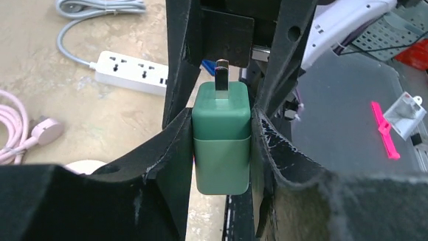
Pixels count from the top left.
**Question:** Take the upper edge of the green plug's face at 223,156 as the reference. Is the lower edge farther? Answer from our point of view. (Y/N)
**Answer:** Y

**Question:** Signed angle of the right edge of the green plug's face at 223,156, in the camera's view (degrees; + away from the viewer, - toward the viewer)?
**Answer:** 0

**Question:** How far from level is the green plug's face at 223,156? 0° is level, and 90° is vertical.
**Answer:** 60 degrees

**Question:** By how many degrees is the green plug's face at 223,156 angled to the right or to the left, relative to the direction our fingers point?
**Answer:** 3 degrees to the right

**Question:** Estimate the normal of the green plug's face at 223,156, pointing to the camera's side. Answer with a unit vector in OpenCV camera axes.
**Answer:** x=-0.03, y=0.47, z=-0.88

